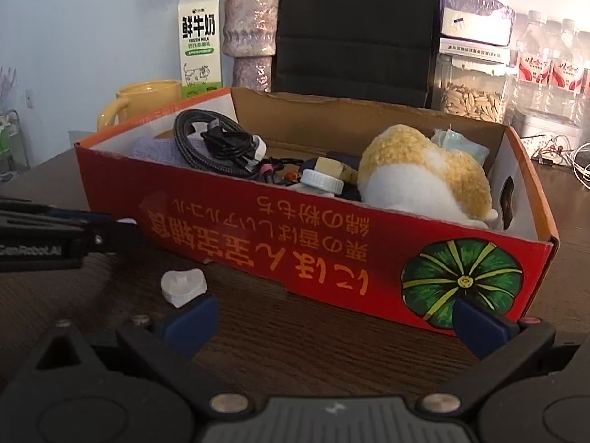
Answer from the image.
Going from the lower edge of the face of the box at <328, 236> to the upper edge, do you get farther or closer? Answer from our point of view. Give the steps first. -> Normal (right, down, forward): (-0.42, 0.51, -0.75)
Result: Closer
